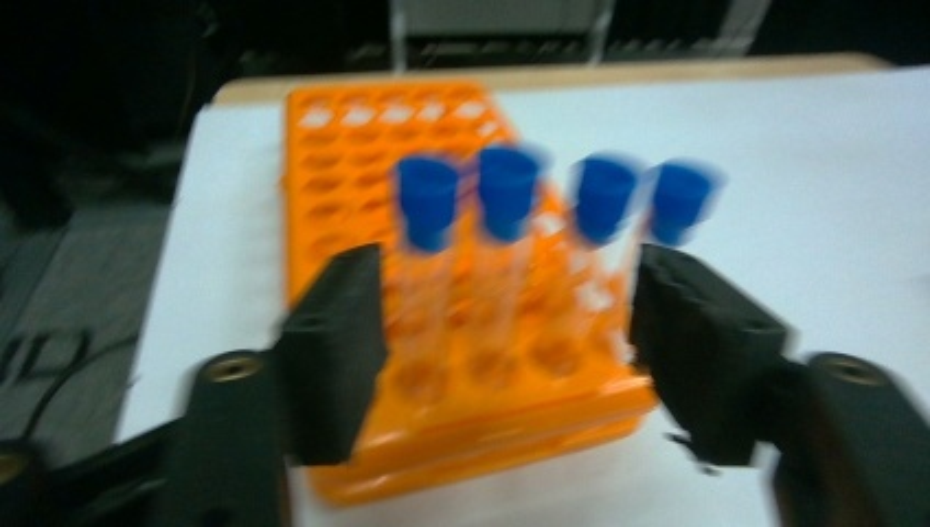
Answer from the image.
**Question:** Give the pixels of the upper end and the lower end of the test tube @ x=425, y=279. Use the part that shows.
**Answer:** x=429, y=157 and x=421, y=402

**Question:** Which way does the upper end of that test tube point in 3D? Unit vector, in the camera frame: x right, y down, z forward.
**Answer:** (0.08, -0.77, -0.64)

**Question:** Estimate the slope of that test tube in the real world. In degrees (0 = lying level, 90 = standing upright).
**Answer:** 87°

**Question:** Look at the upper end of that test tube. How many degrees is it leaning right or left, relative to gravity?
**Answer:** 1° right

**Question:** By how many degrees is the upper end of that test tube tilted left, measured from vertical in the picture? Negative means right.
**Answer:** -2

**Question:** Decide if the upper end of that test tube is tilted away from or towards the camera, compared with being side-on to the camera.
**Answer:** towards

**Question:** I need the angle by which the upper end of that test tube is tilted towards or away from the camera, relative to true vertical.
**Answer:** 3° away

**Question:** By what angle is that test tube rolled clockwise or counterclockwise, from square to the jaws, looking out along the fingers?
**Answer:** 5° clockwise

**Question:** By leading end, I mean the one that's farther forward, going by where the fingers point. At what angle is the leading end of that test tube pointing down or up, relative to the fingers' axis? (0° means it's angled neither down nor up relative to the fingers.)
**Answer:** 68° down

